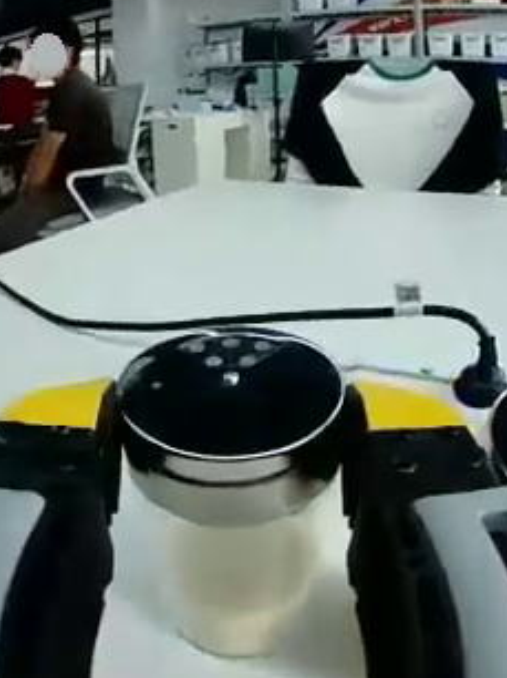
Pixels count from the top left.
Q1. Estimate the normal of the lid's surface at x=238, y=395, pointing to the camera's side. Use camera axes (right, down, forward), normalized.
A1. x=0.01, y=-0.76, z=-0.65

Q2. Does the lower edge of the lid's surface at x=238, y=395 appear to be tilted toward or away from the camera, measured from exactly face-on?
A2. toward the camera

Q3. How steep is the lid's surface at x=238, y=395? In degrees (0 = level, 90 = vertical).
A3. 10°

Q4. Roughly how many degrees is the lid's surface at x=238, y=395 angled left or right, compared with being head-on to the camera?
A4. 0°

